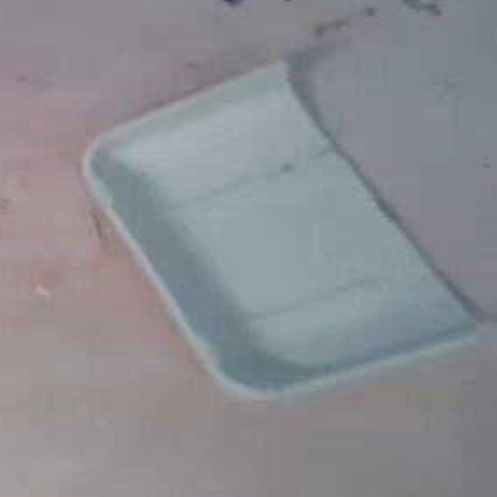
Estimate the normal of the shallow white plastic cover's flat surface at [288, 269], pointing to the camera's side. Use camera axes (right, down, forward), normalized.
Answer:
x=-0.01, y=-0.34, z=-0.94
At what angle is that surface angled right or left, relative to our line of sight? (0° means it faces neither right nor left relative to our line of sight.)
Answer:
1 degree right
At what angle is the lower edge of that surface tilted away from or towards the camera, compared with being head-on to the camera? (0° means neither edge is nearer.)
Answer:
19 degrees towards
